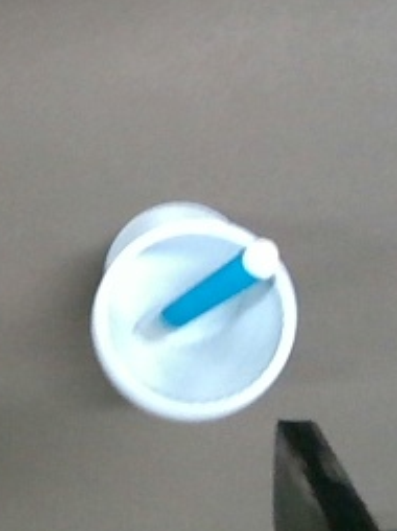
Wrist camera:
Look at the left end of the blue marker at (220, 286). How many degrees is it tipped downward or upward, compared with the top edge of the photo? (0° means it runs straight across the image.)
33° down
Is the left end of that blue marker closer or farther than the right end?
Farther
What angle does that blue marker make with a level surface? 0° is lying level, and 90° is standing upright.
50°
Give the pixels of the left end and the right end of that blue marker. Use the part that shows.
(163, 322) and (278, 249)
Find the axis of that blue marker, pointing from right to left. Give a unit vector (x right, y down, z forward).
x=-0.50, y=0.36, z=0.79
